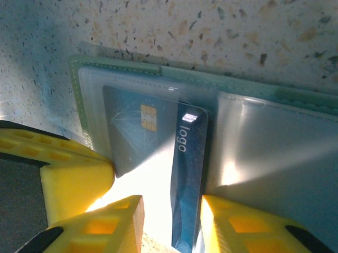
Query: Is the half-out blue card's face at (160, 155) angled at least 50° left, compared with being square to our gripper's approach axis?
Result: no
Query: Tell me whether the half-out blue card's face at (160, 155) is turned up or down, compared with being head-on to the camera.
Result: down
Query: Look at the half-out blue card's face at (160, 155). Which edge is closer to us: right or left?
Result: right
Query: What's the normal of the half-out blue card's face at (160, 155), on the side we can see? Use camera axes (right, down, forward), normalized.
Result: (-0.59, 0.35, -0.73)
